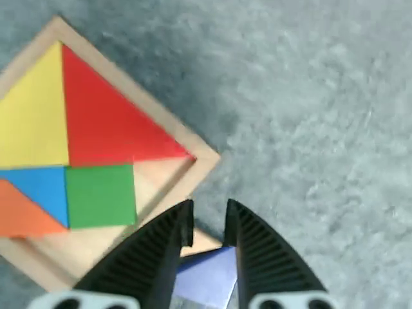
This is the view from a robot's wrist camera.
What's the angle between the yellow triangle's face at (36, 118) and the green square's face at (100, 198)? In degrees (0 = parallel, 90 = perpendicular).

0°

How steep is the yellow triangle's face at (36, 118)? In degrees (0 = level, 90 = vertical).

0°

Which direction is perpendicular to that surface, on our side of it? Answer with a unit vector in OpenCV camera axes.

(0.07, -0.01, -1.00)

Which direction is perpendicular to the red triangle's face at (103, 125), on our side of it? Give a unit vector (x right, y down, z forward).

(0.08, -0.02, -1.00)

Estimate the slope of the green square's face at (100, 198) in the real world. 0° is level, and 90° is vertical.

0°

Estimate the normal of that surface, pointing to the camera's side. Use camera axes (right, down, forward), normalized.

(0.07, 0.00, -1.00)

